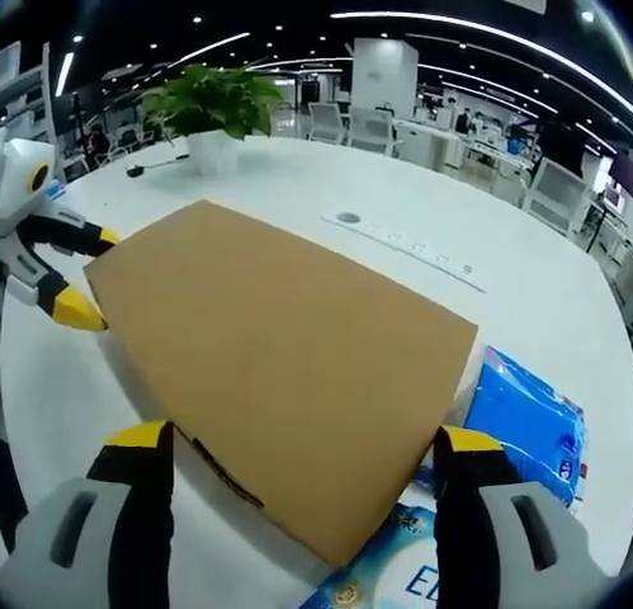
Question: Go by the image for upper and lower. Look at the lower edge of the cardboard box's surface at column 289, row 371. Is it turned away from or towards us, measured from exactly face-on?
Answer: towards

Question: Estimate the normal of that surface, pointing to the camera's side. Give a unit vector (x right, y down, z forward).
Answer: [0.03, -0.71, -0.71]

